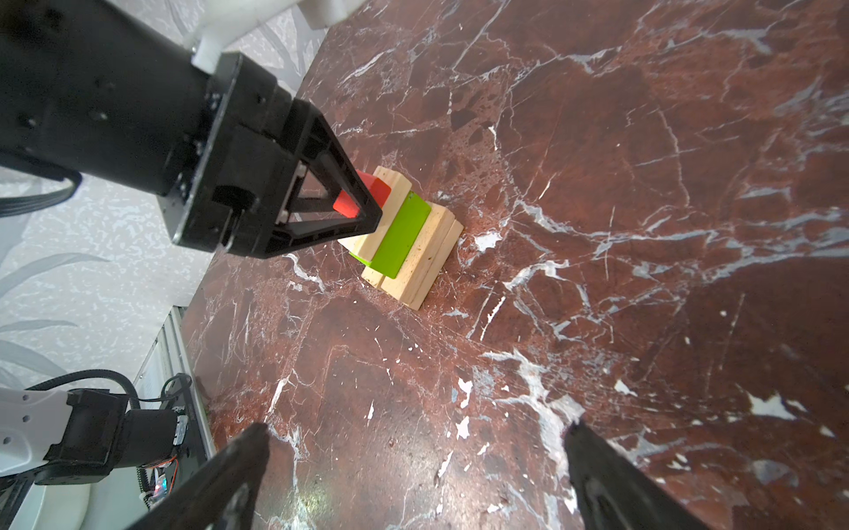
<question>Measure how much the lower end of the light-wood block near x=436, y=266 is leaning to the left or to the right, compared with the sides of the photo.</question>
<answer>28 deg to the left.</answer>
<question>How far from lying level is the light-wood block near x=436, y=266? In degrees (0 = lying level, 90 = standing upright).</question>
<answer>0 deg.</answer>
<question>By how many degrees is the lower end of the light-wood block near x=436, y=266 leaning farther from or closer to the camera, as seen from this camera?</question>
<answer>2 deg closer to the camera.</answer>
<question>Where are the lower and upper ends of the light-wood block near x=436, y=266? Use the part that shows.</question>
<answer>x=413, y=309 and x=460, y=222</answer>
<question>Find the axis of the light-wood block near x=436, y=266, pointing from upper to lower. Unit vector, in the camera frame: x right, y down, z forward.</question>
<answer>[-0.50, 0.87, -0.01]</answer>
